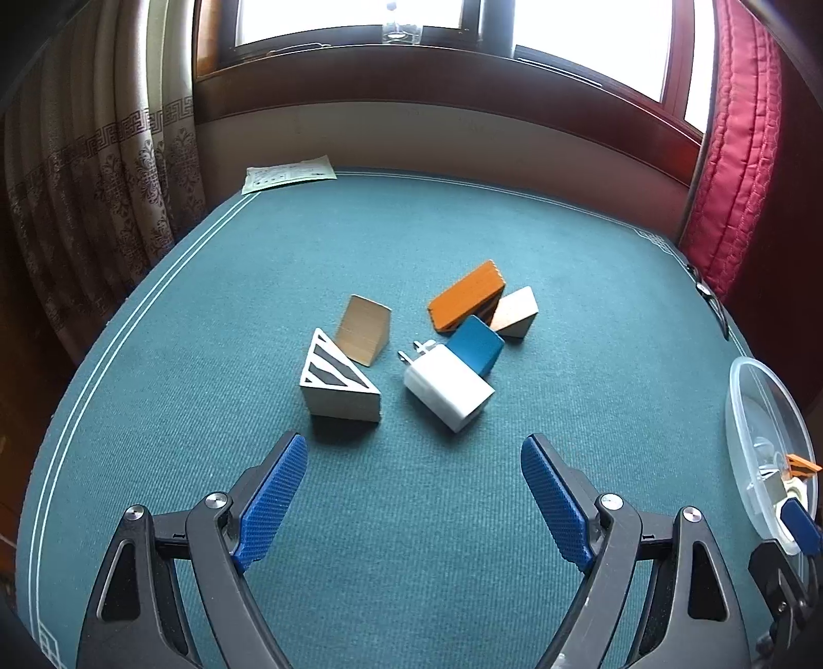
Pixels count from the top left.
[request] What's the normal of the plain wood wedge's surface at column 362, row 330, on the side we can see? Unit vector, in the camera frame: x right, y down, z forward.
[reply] x=-0.24, y=-0.03, z=-0.97
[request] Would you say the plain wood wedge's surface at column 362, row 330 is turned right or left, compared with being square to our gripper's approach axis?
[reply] Left
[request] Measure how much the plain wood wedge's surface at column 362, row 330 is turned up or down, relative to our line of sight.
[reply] 3 degrees up
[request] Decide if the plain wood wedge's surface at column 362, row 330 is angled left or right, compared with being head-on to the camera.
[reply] Left
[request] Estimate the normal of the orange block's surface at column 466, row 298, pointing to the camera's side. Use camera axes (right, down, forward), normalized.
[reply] x=-0.63, y=-0.42, z=-0.66
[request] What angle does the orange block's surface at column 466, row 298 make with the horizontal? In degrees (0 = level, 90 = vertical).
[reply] 45 degrees
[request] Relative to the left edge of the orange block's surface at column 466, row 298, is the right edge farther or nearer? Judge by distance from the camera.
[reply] Nearer
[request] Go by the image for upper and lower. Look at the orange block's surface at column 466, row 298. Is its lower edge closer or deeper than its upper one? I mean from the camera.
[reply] Closer
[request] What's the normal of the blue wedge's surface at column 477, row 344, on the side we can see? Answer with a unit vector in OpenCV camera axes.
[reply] x=-0.45, y=-0.20, z=-0.87
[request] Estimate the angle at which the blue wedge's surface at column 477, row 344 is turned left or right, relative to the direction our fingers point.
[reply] 30 degrees left
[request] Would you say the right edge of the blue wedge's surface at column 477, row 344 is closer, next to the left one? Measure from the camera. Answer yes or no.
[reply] Yes
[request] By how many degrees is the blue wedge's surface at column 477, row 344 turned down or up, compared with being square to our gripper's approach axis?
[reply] 26 degrees up
